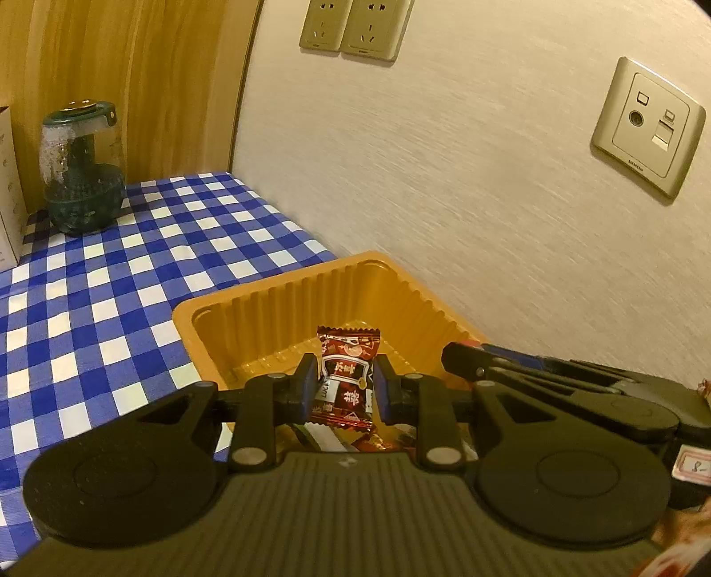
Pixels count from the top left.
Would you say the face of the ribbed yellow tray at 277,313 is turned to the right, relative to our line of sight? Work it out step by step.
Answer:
Normal (right, down, forward): x=0.67, y=0.37, z=-0.64
Result: Yes
